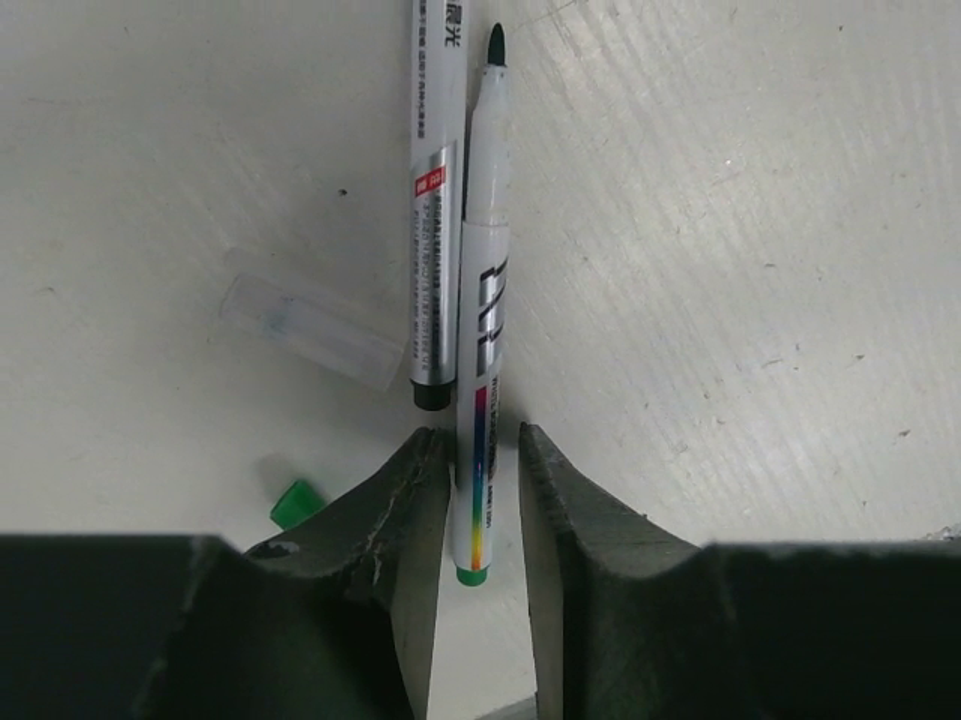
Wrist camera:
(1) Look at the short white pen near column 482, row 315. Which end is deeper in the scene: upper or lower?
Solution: Lower.
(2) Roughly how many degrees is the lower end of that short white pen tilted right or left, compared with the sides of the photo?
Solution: 2° left.
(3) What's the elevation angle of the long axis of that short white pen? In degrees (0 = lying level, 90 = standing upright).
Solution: 6°.
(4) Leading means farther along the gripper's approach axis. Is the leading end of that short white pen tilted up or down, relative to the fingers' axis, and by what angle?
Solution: 60° up.
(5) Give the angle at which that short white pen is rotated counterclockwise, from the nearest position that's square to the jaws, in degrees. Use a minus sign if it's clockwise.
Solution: -2
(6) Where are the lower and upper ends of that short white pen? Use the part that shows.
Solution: column 472, row 585 and column 493, row 24
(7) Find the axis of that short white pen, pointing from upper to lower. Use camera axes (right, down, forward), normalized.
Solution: [-0.04, 0.94, 0.33]
